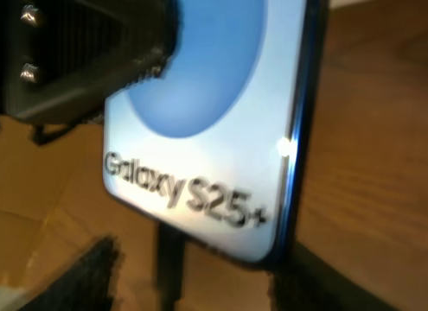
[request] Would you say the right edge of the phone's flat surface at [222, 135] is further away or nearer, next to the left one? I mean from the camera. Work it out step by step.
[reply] Normal (right, down, forward): [-0.62, 0.05, -0.78]
Result: Nearer
